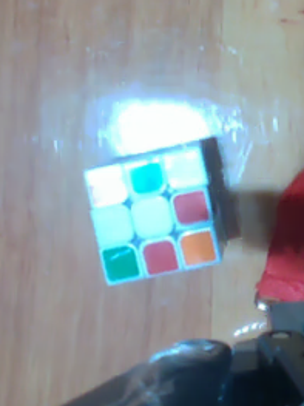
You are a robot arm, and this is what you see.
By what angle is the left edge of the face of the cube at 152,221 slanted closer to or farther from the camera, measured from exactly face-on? farther by 8°
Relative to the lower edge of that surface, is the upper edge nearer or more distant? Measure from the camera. nearer
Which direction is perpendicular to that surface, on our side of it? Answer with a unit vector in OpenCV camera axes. x=-0.13, y=0.12, z=-0.98
